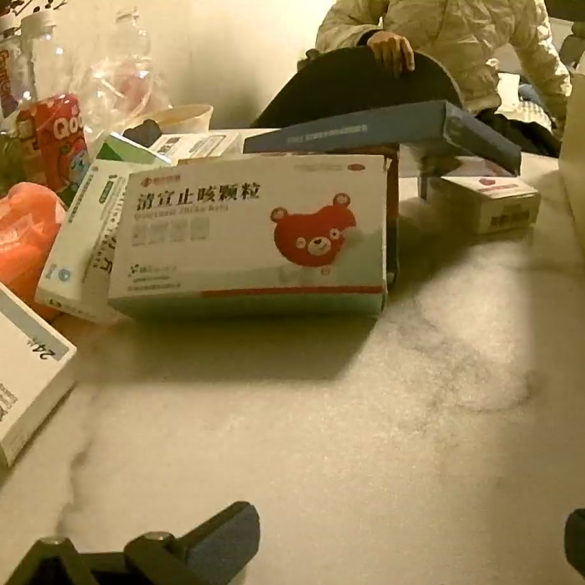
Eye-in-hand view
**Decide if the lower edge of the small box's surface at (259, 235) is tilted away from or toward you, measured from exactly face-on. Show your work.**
Normal (right, down, forward): [-0.13, -0.28, -0.95]
Result: Toward me

